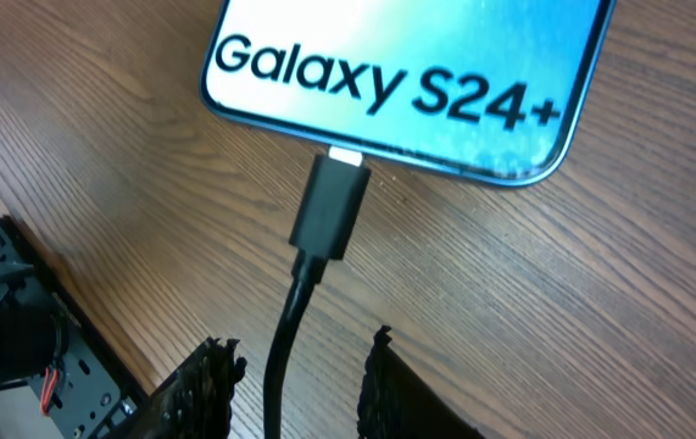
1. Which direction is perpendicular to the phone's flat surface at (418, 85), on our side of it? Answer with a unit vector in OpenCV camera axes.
[-0.22, -0.10, -0.97]
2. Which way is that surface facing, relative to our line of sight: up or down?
up
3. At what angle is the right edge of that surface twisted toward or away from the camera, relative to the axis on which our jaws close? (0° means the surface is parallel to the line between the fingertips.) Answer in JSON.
{"direction": "toward", "degrees": 19}
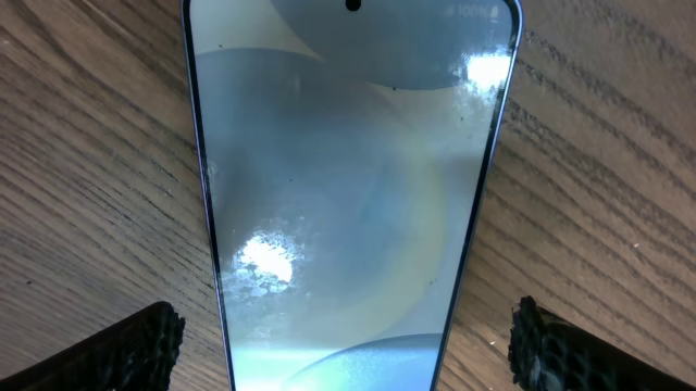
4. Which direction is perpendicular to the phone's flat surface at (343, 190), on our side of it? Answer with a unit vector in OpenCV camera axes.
[0.03, 0.40, -0.92]
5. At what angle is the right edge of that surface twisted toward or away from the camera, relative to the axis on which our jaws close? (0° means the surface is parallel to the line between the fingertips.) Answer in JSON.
{"direction": "away", "degrees": 2}
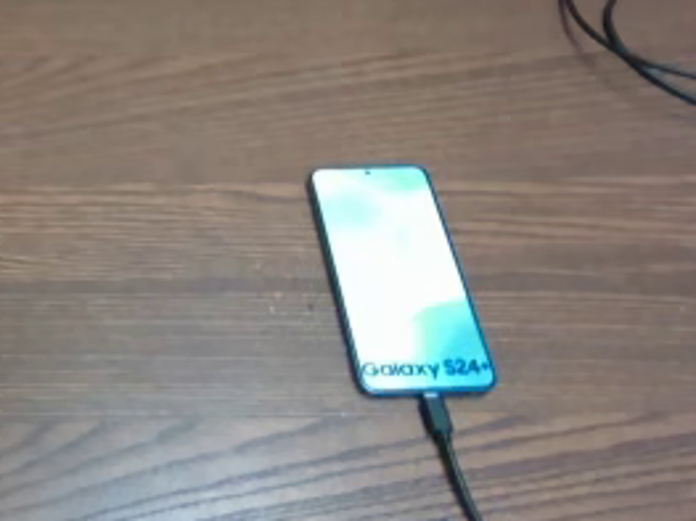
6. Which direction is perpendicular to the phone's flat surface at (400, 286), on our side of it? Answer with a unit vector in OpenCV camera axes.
[0.28, -0.56, -0.78]
